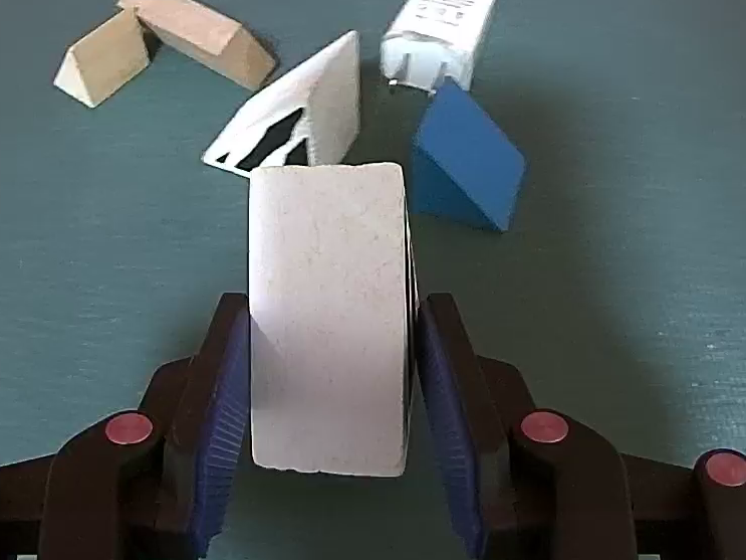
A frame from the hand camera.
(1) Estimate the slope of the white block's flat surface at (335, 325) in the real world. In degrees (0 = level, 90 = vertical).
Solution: 35°
